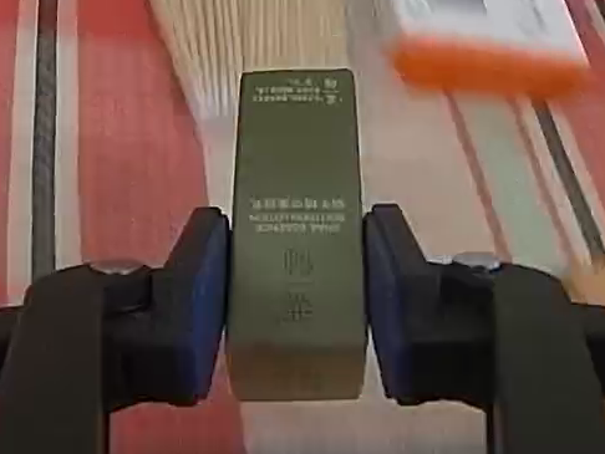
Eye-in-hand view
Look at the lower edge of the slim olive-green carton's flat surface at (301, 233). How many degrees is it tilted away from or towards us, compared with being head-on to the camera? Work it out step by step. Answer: Normal (right, down, forward): x=-0.01, y=-0.60, z=-0.80
Result: 37° towards us.
